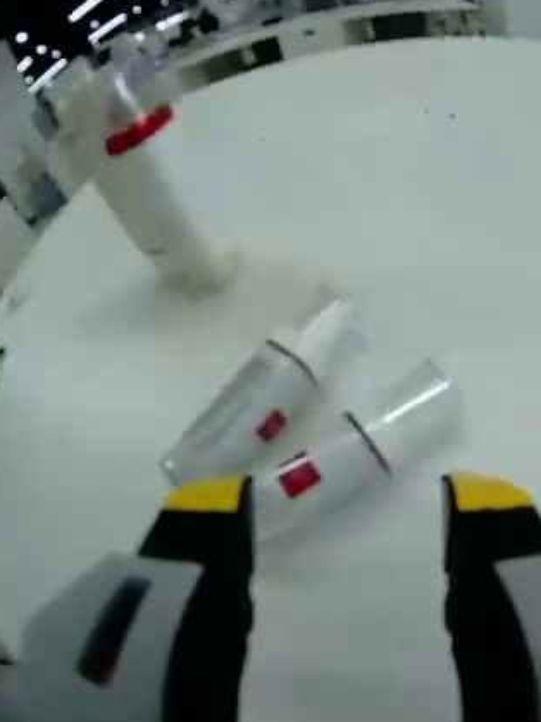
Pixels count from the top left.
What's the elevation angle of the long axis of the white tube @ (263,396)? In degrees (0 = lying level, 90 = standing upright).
7°
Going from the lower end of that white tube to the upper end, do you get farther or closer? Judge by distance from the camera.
farther
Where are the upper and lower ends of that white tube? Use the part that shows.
(350,306) and (176,487)
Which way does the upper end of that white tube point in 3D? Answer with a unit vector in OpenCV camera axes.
x=0.68, y=-0.68, z=0.25
